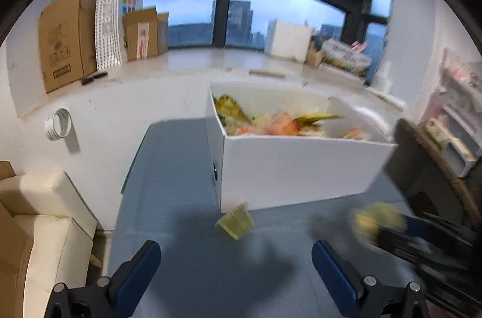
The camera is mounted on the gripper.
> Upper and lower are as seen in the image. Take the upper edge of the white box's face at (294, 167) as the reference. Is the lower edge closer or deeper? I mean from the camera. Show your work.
Normal (right, down, forward): x=0.22, y=0.63, z=-0.74
Result: Deeper.
